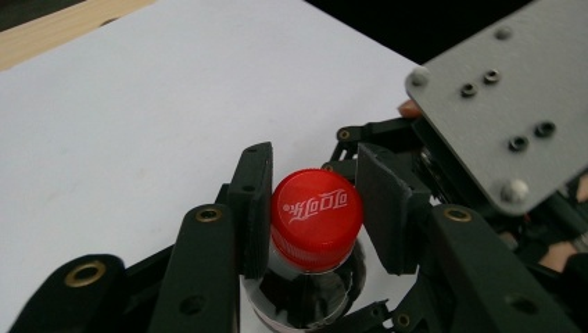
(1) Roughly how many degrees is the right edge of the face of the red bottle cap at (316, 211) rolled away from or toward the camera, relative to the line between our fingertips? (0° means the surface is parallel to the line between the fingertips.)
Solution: 3 degrees away from the camera
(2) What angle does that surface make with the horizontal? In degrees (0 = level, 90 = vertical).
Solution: 9 degrees
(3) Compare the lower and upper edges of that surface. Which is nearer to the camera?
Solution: The lower edge
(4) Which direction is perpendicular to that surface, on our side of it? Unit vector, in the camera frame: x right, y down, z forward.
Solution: [0.05, -0.60, -0.79]
